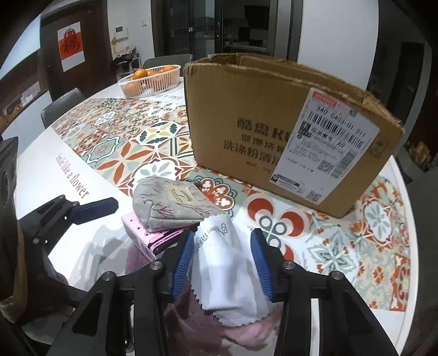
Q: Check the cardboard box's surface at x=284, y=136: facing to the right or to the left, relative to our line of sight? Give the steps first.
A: Normal (right, down, forward): x=-0.46, y=0.67, z=-0.59
Result: Left.
